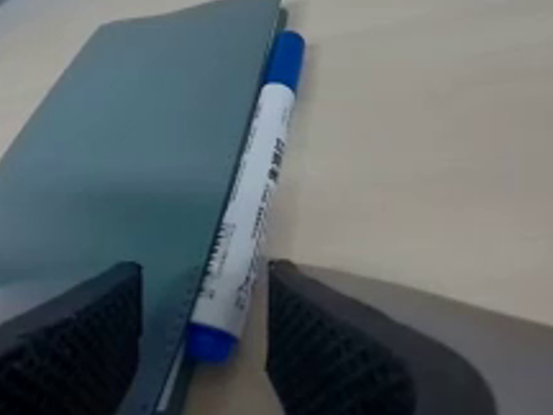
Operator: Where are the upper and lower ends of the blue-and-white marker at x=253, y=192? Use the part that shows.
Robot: x=292, y=30 and x=202, y=363
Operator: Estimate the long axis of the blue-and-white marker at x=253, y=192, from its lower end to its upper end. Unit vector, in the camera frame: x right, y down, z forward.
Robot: [0.20, -0.87, 0.45]
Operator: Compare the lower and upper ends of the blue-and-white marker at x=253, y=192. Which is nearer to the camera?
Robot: Lower.
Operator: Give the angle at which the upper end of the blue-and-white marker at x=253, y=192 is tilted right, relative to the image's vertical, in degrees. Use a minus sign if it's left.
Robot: 15
